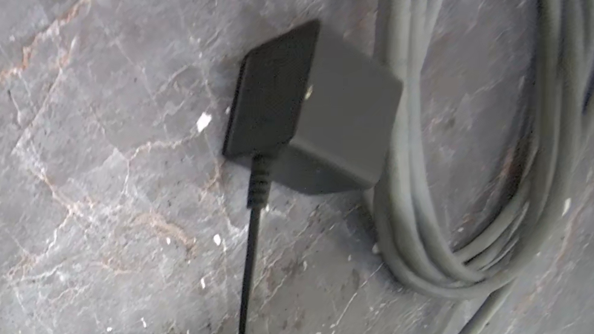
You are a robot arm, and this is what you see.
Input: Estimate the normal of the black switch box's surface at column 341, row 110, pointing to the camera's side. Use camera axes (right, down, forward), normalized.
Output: x=0.82, y=-0.10, z=-0.56
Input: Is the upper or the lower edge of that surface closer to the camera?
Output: The lower edge.
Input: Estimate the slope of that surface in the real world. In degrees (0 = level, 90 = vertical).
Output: 2 degrees.
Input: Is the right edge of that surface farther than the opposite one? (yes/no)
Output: Yes.
